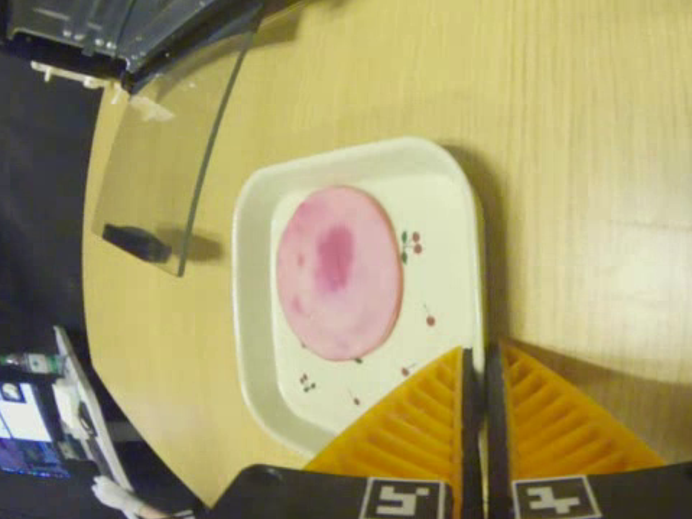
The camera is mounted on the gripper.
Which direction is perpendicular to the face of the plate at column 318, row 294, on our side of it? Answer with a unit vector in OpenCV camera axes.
[-0.70, 0.07, -0.71]

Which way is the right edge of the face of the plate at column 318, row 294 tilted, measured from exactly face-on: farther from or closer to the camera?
Closer to the camera

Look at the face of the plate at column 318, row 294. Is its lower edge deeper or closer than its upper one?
Deeper

